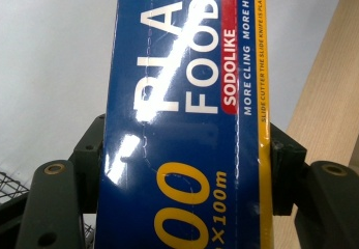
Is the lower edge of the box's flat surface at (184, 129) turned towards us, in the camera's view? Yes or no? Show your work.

Normal (right, down, forward): x=0.03, y=-0.20, z=-0.98
Result: Yes.

